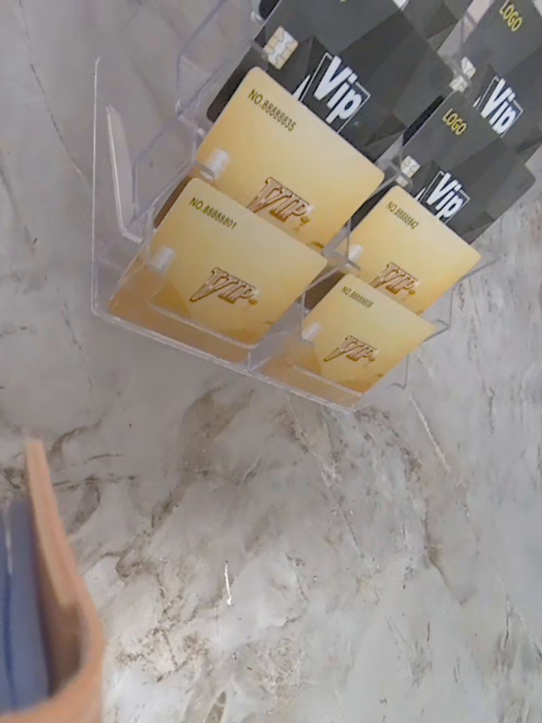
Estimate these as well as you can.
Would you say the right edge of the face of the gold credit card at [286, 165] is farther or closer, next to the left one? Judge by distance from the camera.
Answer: farther
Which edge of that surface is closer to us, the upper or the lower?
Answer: the upper edge
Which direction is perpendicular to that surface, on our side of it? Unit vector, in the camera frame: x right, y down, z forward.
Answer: [0.47, 0.67, -0.58]
